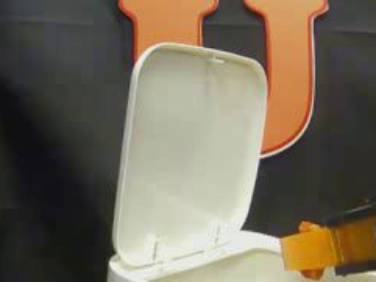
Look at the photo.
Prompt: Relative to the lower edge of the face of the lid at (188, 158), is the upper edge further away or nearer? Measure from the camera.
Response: nearer

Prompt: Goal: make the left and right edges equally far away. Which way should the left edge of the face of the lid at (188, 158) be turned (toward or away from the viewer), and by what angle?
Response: turn it away from the viewer by 53°

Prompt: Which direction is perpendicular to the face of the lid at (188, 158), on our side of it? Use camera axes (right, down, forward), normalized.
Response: [0.79, 0.17, -0.59]

